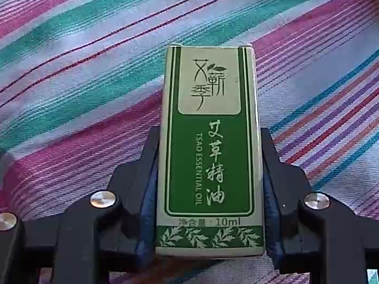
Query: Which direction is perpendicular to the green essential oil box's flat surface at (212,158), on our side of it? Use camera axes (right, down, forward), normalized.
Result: [-0.03, -0.29, -0.96]
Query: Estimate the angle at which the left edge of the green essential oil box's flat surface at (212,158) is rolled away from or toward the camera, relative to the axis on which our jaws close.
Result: 0 degrees
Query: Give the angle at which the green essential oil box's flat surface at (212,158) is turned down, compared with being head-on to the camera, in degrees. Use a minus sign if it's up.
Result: -14
